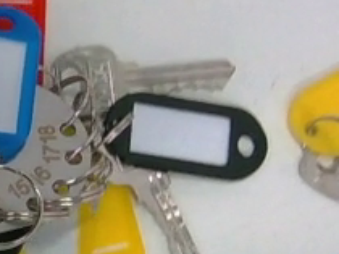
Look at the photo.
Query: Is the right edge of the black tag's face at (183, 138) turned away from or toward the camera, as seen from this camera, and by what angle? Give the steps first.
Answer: Normal (right, down, forward): (0.49, -0.17, -0.86)
Result: Away from the camera by 31°
